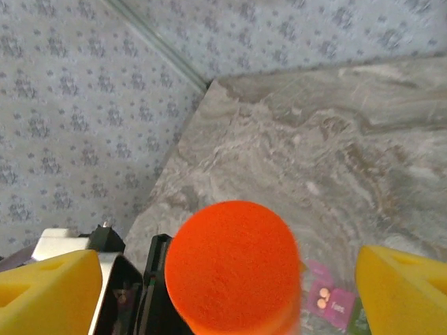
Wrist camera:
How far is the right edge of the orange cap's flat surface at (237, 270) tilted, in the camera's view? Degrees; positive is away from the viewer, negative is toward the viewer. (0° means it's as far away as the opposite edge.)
-8
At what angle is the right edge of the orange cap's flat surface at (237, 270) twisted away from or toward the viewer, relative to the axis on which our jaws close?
8 degrees toward the viewer
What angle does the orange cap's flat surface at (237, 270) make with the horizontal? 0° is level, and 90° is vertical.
29 degrees
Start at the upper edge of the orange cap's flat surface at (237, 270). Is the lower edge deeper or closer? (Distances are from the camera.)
closer
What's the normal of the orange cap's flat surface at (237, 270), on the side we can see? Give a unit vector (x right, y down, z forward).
(-0.16, -0.61, -0.78)
